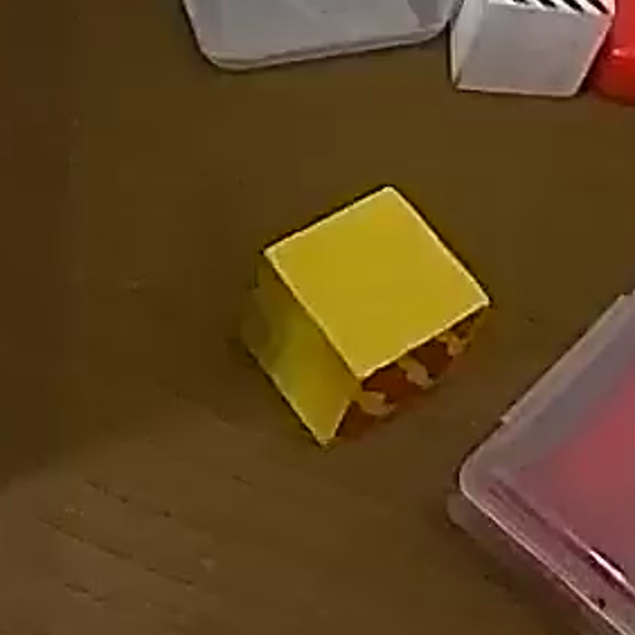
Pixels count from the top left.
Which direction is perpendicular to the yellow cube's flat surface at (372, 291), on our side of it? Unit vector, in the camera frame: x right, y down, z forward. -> [0.23, -0.39, -0.89]
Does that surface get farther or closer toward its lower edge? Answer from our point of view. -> Closer.
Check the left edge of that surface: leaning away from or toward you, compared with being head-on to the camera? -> Toward.
